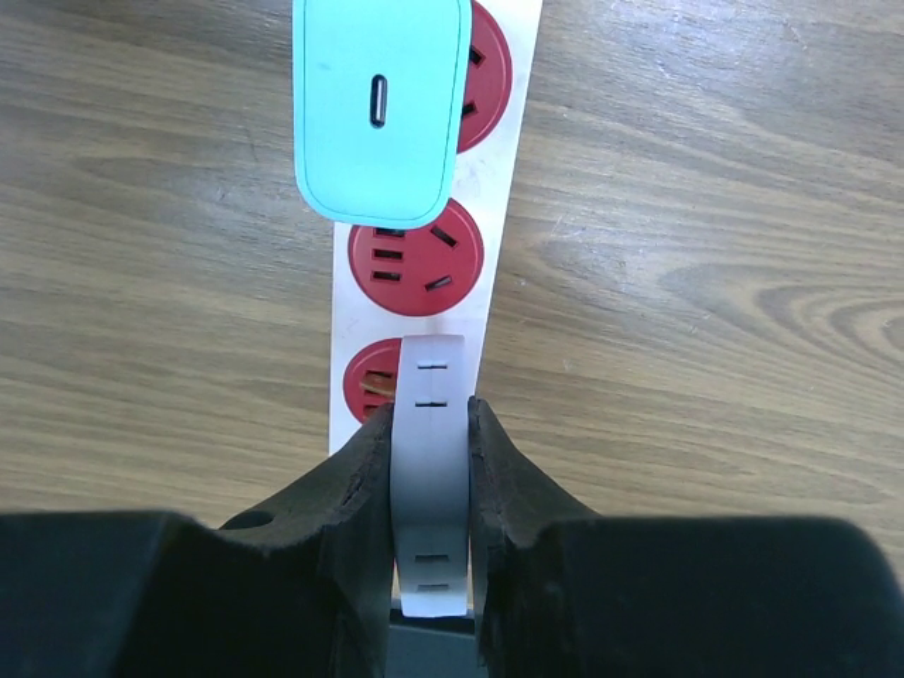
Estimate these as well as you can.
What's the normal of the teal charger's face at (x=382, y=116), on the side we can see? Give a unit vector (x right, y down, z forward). x=-0.03, y=0.49, z=-0.87
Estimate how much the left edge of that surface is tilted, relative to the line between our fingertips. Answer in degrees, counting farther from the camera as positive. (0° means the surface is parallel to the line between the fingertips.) 1
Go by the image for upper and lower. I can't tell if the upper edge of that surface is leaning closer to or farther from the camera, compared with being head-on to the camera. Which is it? closer to the camera
